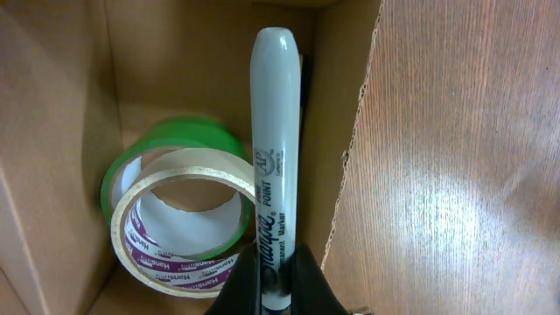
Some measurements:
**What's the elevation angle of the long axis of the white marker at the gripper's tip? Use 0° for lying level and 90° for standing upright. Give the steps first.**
Ends: upper column 278, row 28; lower column 272, row 313
Axis, lower to upper (right, down, forward): (0.02, -0.91, -0.41)
Up: (0.09, 0.40, -0.91)
Result: 0°

